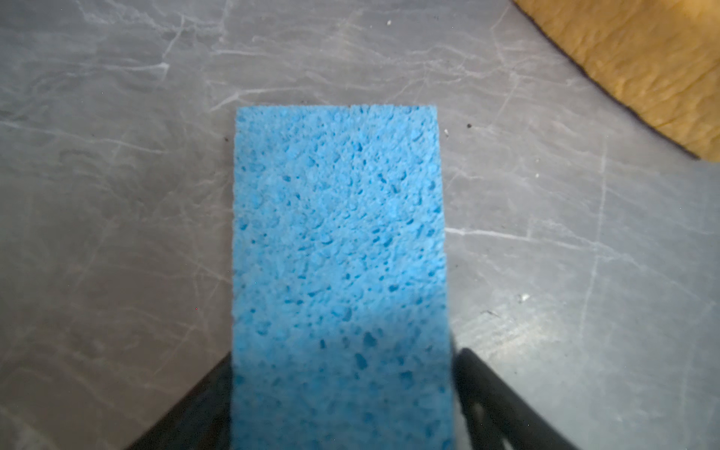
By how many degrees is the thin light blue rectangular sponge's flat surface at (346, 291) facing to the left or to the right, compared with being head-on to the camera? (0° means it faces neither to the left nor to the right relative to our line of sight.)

0 deg

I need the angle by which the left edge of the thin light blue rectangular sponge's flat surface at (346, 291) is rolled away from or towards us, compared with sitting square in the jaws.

0 deg

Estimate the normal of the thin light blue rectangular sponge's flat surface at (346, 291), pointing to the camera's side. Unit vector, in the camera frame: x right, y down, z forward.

[0.05, -0.11, -0.99]

